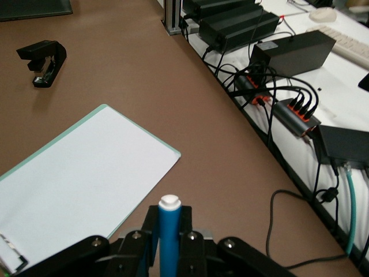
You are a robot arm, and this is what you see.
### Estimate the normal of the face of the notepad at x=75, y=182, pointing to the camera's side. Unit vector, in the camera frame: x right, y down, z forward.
[0.07, -0.60, -0.80]

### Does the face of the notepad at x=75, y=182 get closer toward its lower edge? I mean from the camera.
Yes.

